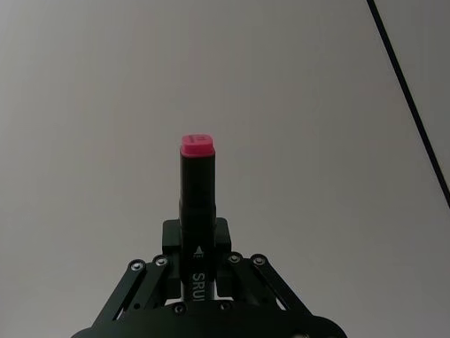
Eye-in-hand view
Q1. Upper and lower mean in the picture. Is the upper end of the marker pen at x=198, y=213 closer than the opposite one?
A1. yes

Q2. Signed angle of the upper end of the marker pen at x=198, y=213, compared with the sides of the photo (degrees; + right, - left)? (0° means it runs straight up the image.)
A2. 0

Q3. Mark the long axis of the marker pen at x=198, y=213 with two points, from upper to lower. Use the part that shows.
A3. x=197, y=134 and x=198, y=300

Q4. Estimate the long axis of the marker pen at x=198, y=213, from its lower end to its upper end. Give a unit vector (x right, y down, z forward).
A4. (0.02, -0.94, -0.35)

